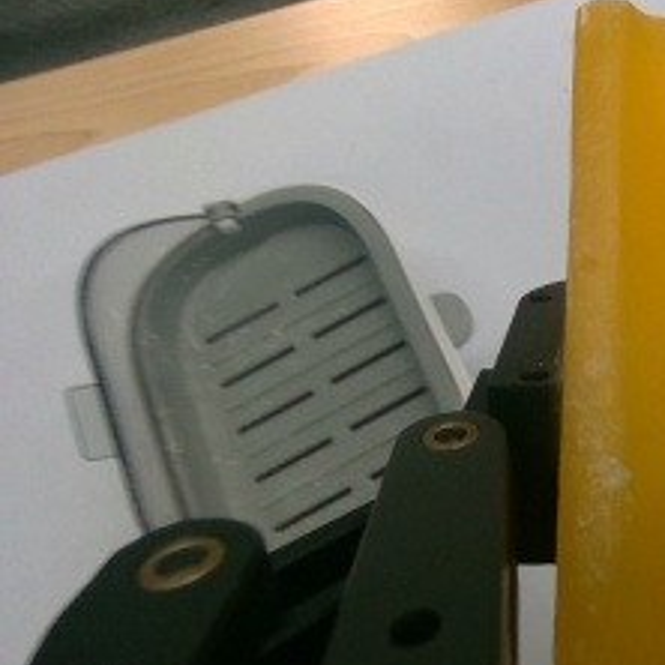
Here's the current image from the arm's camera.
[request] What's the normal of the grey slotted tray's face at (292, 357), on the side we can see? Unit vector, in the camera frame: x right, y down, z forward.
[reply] (-0.44, -0.27, -0.86)
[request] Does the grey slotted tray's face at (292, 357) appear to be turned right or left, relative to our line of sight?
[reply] left
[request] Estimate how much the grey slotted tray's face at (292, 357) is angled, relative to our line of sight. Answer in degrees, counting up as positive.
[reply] 16
